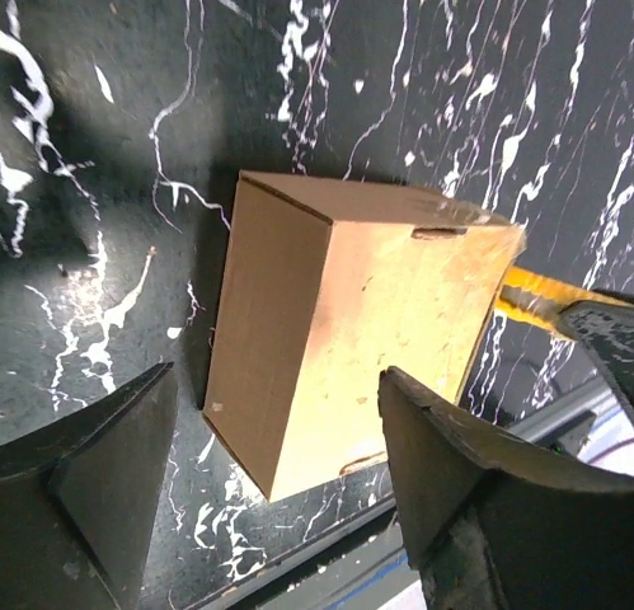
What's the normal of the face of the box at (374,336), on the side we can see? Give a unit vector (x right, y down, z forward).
x=0.58, y=0.42, z=-0.70
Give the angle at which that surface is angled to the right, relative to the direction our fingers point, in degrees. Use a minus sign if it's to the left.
34
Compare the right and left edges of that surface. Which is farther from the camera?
right
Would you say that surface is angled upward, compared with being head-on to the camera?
no
